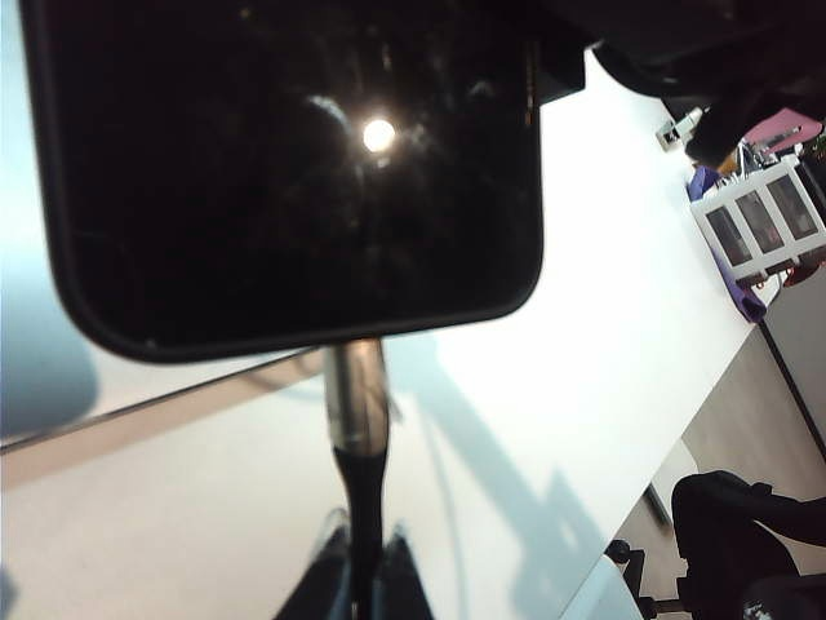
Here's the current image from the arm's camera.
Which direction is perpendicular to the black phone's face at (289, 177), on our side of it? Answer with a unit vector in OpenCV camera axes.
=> (0.49, 0.08, -0.87)
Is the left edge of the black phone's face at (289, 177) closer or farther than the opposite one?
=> closer
